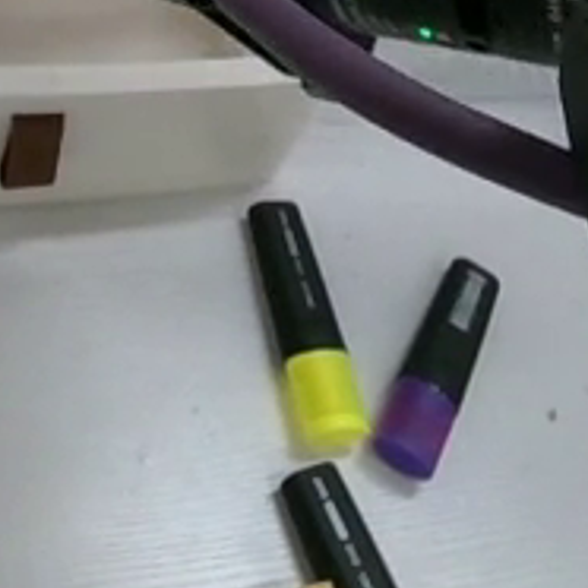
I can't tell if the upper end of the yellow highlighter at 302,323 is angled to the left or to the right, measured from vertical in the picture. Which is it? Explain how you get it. Ends: upper 270,200; lower 337,455
Result: to the left
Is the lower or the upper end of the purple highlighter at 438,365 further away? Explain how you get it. Ends: upper 478,266; lower 397,469
Axis, lower to upper (right, down, forward): x=0.40, y=-0.68, z=0.61
Result: the upper end
